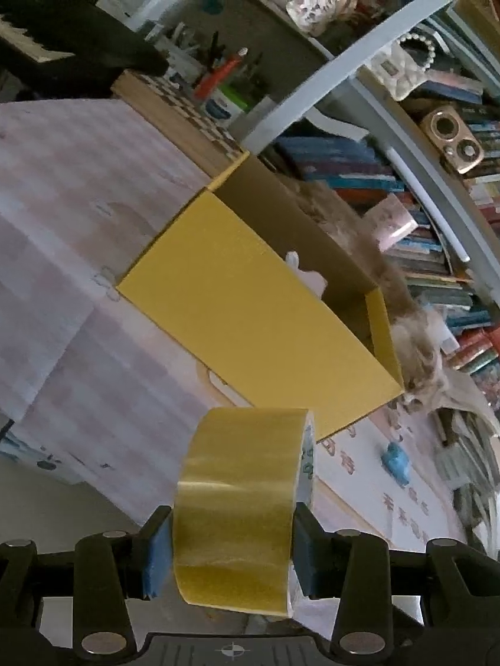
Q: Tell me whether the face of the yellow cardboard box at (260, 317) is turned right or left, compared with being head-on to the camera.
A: left
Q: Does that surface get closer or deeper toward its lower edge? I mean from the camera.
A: deeper
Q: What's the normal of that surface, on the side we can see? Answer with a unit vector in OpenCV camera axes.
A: [-0.14, 0.52, -0.84]
